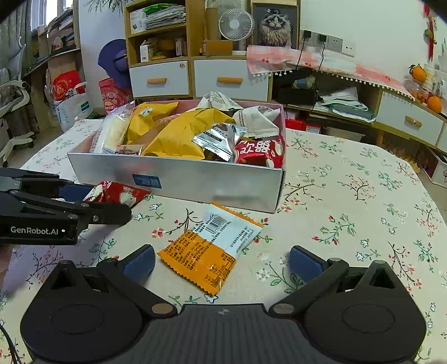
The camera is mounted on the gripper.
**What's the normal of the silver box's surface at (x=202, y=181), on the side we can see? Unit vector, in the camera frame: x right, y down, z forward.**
(-0.22, 0.57, -0.79)

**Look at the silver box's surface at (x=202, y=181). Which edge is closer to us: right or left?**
the right edge

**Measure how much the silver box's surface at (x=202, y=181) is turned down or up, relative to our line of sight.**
37 deg down

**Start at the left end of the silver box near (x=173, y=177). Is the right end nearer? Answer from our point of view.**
yes

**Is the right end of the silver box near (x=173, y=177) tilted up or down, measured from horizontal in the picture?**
down

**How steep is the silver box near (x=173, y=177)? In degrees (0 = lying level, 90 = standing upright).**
2 deg

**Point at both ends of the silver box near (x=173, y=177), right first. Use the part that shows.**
(x=282, y=194) and (x=66, y=162)

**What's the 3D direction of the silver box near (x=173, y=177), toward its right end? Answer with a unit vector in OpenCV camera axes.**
(0.97, 0.15, -0.17)

